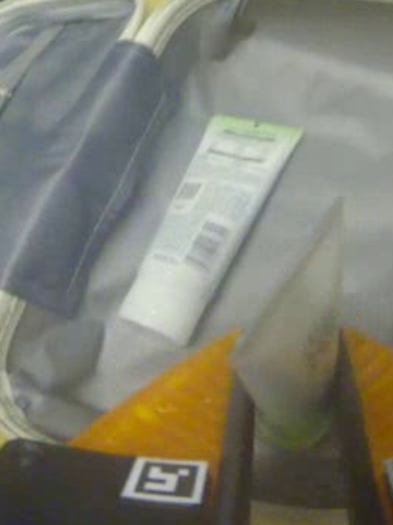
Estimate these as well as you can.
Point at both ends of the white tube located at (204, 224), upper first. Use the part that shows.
(258, 113) and (151, 336)
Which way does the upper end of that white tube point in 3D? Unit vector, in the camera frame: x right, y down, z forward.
x=0.37, y=-0.89, z=0.25
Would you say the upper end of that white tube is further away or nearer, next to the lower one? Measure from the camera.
Further away.
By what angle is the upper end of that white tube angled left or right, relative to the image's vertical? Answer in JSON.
{"direction": "right", "degrees": 26}
